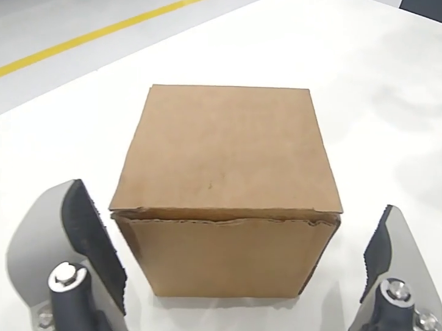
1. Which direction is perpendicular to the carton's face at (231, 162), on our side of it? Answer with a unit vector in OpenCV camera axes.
x=-0.02, y=-0.68, z=-0.74
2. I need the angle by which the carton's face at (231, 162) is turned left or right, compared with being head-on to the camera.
0°.
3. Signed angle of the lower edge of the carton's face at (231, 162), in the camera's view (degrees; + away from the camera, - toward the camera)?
-43
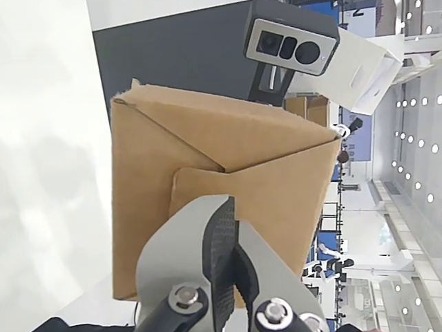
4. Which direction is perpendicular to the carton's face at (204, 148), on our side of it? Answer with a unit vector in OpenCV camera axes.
x=0.07, y=0.22, z=-0.97
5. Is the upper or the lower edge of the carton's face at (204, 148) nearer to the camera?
Upper.
